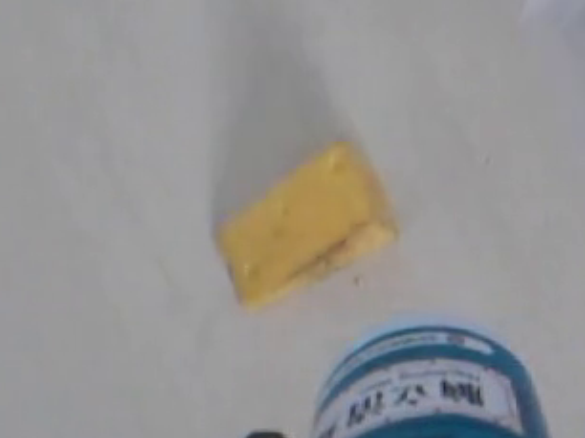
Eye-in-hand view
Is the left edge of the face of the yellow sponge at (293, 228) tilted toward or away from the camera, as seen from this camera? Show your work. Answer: Normal (right, down, forward): (-0.62, -0.05, -0.78)
Result: away
